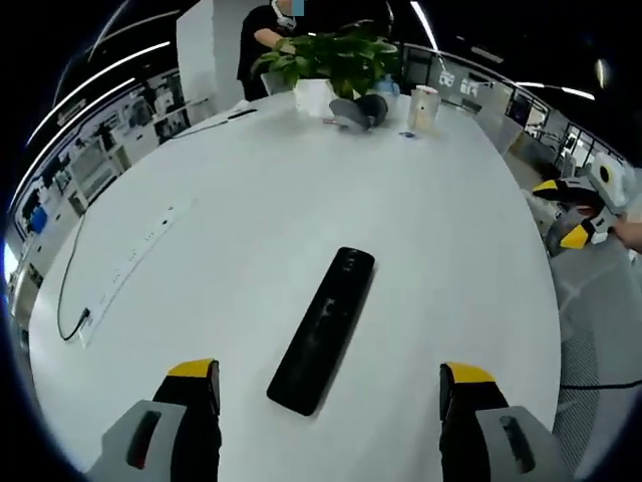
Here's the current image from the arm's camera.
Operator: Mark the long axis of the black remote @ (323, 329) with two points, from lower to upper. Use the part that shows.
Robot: (288, 408) and (356, 249)
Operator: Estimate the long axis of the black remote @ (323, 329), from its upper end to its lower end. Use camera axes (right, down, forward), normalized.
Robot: (-0.39, 0.70, -0.60)
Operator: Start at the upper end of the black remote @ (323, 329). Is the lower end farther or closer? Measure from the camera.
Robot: closer
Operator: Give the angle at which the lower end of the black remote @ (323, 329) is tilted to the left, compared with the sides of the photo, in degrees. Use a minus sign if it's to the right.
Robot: 23
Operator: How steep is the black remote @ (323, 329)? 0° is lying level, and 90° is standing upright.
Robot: 0 degrees
